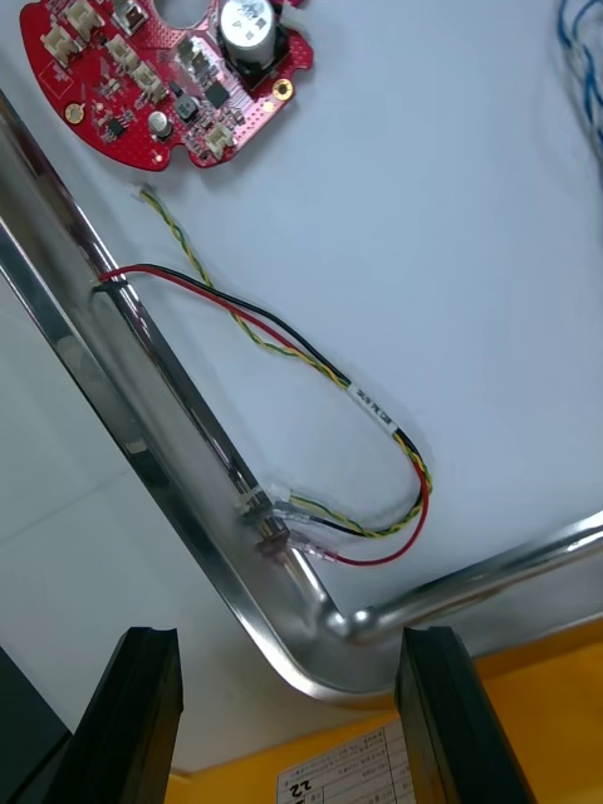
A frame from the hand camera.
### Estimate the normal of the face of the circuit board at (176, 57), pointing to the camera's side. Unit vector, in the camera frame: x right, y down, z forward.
x=-0.02, y=0.18, z=-0.98

